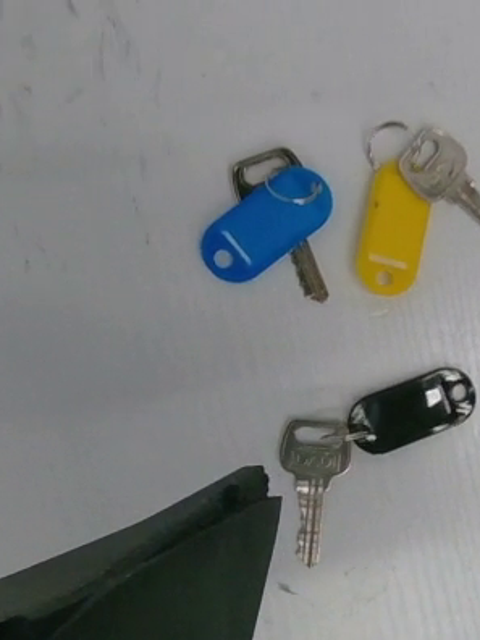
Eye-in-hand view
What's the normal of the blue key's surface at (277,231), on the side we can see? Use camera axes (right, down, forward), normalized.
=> [-0.06, 0.08, -1.00]
